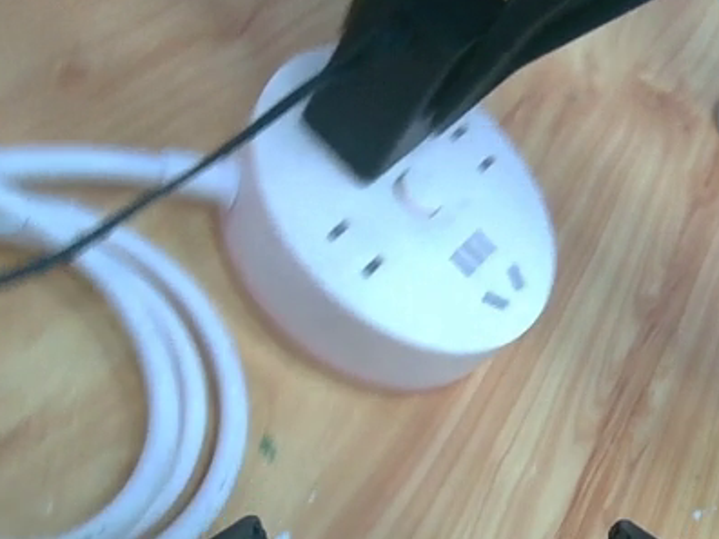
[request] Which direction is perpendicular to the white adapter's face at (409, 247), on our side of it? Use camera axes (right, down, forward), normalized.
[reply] [0.41, -0.47, -0.79]
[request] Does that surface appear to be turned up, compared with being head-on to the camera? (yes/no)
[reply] Yes.
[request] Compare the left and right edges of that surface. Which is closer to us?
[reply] The left edge.
